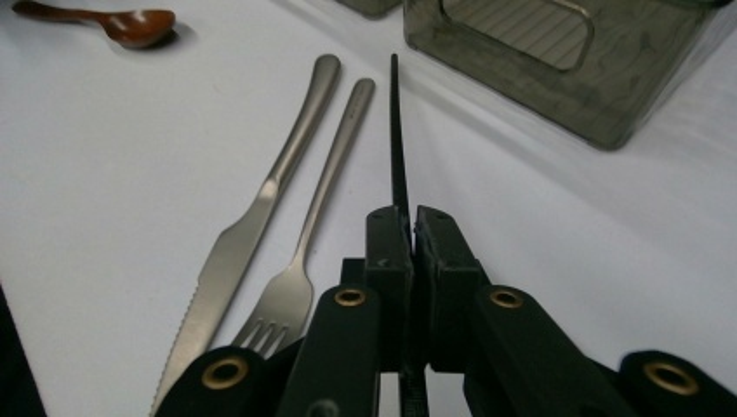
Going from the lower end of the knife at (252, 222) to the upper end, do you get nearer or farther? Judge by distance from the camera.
Farther
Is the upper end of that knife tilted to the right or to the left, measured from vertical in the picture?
To the right
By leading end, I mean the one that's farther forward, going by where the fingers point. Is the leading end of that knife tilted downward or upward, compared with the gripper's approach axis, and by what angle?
Upward by 42°
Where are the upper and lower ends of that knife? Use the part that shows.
(340, 60) and (149, 413)
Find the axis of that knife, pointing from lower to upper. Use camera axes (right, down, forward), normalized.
[0.31, -0.82, 0.47]
